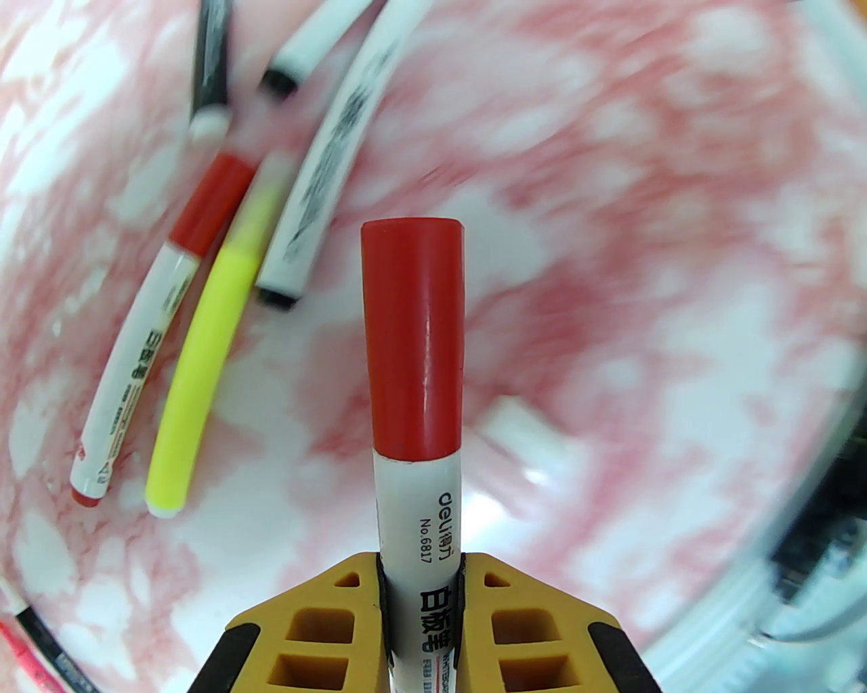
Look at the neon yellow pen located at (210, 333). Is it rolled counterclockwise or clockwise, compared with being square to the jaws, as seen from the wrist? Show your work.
Ends: upper (286, 154); lower (161, 518)
Axis, lower to upper (right, down, forward): [0.35, -0.94, 0.05]
Fingers: [-0.07, -0.45, 0.89]
Result: CW
